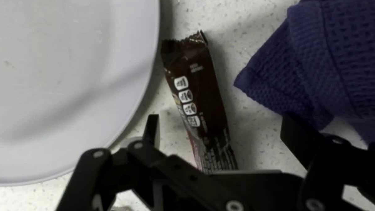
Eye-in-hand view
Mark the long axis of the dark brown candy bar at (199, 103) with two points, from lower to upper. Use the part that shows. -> (219, 173) and (180, 35)
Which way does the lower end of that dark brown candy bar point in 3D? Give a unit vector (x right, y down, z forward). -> x=0.27, y=0.93, z=0.26
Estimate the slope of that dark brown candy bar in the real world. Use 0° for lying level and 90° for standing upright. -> 6 degrees
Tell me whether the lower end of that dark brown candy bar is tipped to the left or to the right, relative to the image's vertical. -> Right
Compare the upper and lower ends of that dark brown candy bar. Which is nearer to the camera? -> Upper
